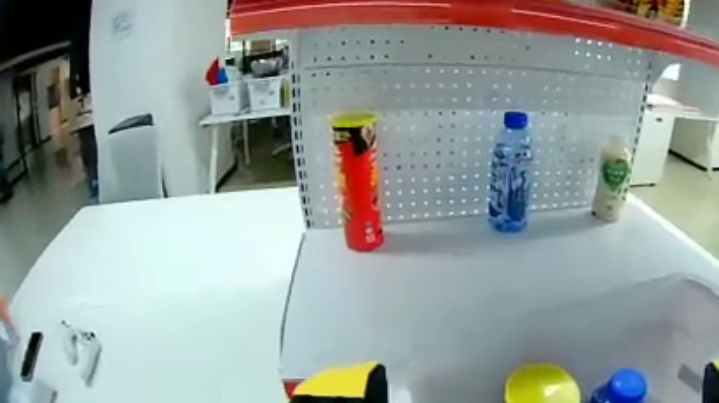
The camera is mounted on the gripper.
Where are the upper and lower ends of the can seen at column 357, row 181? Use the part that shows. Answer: column 353, row 111 and column 365, row 250
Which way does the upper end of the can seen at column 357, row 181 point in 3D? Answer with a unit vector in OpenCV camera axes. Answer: (-0.10, -0.91, -0.41)
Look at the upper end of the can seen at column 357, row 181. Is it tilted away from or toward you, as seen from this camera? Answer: Toward
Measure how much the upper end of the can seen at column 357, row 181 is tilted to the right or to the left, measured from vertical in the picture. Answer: 5° left
